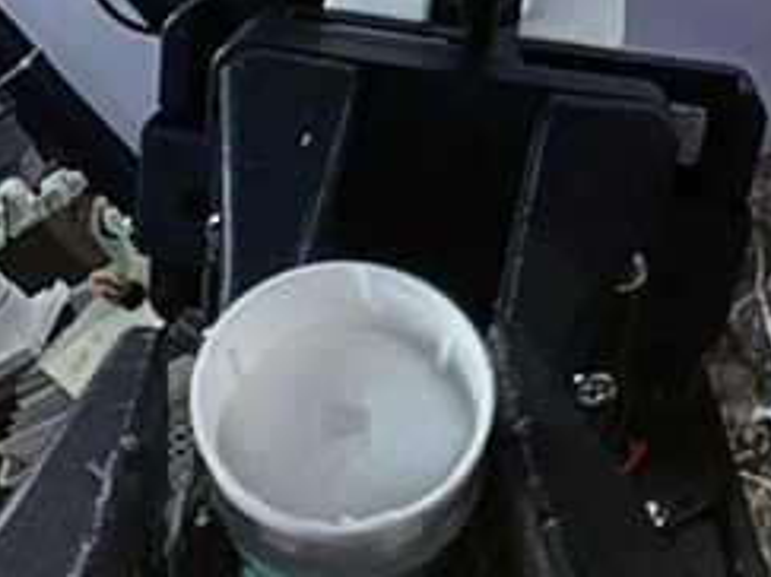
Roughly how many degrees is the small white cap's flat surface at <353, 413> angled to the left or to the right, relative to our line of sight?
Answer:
right by 1 degree
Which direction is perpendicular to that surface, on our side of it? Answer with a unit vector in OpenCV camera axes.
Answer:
(0.05, -0.22, -0.98)
